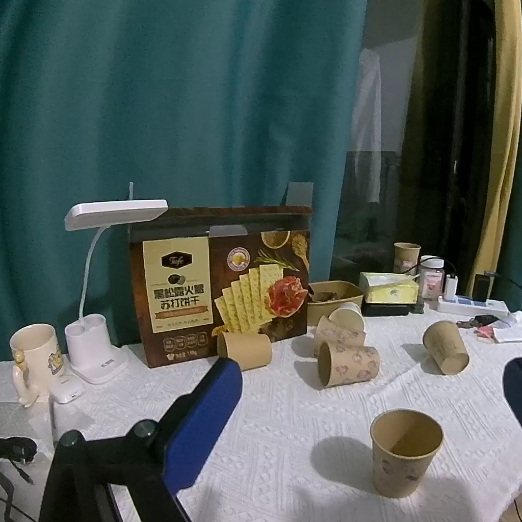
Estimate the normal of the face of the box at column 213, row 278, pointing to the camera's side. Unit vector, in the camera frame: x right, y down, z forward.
(0.39, 0.22, -0.90)
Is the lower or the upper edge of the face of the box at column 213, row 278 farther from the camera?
Lower.
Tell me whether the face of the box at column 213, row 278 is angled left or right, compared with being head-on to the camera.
Right.
